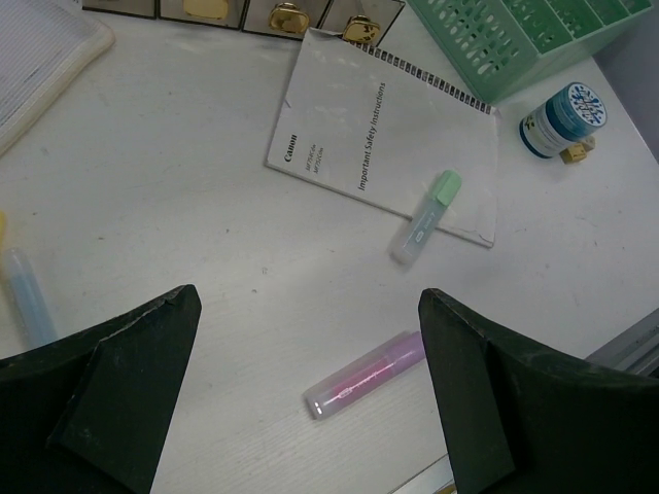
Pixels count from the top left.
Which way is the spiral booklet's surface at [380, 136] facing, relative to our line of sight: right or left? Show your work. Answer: Normal (right, down, forward): x=0.37, y=-0.24, z=-0.90
Result: Right.
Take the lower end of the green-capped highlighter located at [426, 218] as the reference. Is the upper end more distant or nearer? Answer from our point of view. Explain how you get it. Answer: Ends: upper [455, 172]; lower [399, 262]
Axis, lower to upper (right, down, forward): x=0.54, y=-0.75, z=0.38
Result: More distant.
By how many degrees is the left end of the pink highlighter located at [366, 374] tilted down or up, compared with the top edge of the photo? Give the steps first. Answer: Ends: left [308, 411]; right [423, 337]
Result: 33 deg down.
